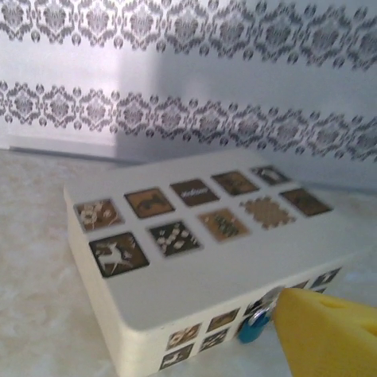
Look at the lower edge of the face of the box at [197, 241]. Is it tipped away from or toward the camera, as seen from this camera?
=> toward
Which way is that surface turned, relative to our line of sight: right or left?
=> right
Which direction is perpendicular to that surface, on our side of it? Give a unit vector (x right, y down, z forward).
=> [0.19, -0.78, -0.59]
